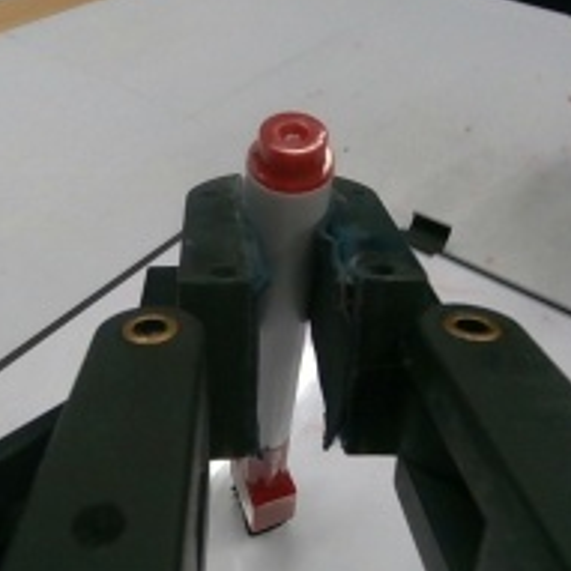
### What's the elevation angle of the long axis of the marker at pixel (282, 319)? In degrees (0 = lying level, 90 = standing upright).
83 degrees

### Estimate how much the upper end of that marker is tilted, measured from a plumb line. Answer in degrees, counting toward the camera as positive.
-7

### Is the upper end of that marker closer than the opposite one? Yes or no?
yes

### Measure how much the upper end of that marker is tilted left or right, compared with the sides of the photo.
4 degrees right

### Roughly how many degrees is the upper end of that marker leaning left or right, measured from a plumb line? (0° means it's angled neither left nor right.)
2 degrees left

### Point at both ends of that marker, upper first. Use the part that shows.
(297, 114) and (266, 532)

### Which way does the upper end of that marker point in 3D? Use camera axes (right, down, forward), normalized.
(0.06, -0.80, -0.59)

